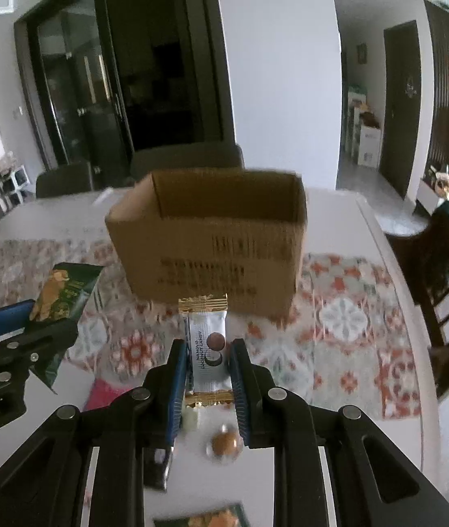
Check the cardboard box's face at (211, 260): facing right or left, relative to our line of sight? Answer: left
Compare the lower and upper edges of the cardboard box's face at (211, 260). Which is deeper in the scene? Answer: lower
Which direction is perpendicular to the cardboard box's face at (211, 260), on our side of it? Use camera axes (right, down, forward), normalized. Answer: x=-0.22, y=0.66, z=-0.71
